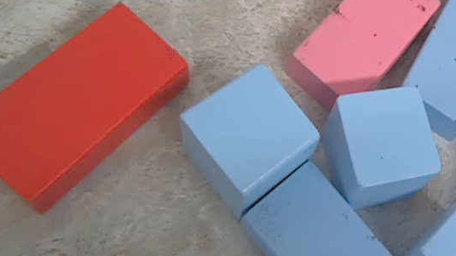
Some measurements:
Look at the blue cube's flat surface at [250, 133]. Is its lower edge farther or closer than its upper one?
Closer
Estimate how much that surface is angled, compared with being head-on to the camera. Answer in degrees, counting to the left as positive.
-4
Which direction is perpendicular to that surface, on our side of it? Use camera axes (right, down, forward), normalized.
[0.03, -0.35, -0.94]
